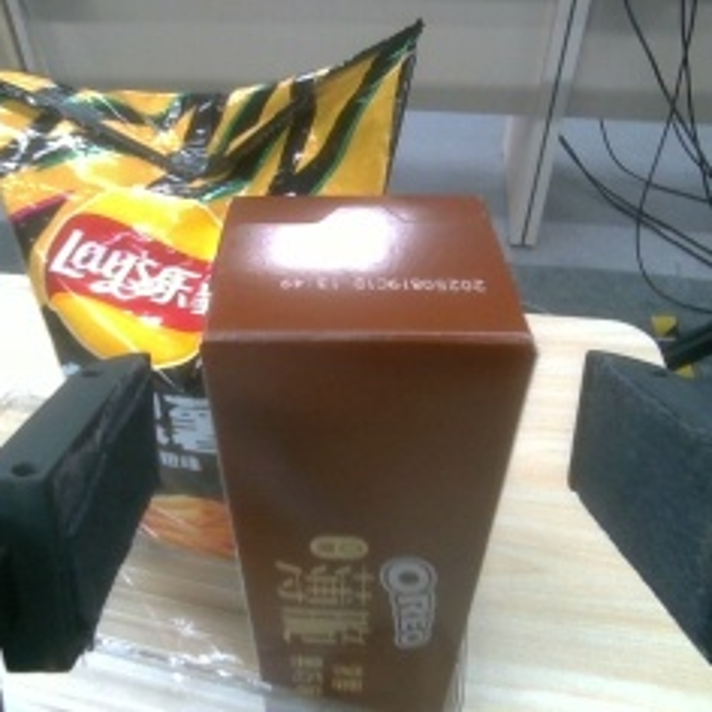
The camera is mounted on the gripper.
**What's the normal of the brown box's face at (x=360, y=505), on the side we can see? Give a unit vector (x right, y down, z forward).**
x=0.01, y=0.65, z=-0.76

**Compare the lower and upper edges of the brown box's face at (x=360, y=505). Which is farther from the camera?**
The lower edge

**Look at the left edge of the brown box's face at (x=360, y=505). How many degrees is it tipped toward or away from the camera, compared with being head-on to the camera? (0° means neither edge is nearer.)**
Toward the camera by 1 degree

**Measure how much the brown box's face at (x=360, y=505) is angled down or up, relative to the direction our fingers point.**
Down by 22 degrees

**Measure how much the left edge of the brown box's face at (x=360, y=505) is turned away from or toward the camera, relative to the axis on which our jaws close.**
Away from the camera by 3 degrees

